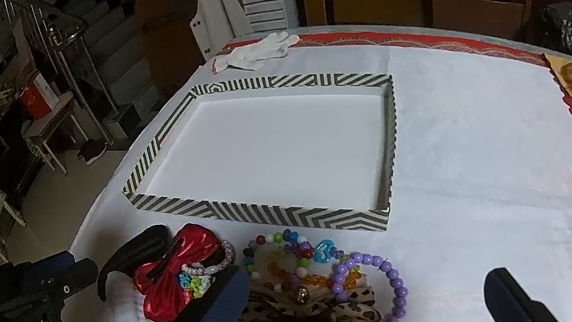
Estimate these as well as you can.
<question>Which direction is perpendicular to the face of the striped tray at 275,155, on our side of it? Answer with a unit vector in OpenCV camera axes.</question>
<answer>[-0.24, -0.67, -0.70]</answer>
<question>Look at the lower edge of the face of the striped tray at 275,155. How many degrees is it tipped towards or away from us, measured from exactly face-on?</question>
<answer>Towards by 45°</answer>
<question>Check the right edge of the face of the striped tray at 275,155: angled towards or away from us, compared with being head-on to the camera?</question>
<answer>Towards</answer>
